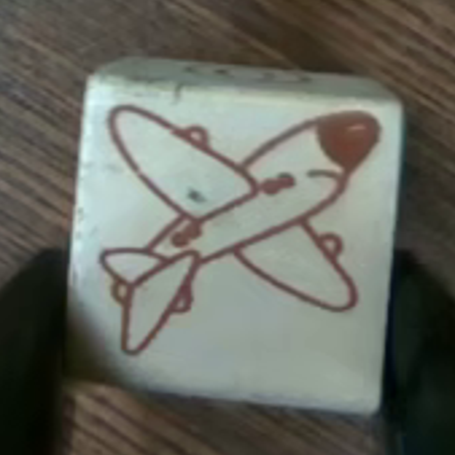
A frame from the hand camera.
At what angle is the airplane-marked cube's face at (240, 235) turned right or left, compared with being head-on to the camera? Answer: 2 degrees left
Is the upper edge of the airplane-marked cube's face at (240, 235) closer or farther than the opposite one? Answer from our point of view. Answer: Closer
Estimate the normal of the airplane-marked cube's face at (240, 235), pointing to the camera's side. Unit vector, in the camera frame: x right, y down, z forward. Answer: (-0.04, 0.24, -0.97)
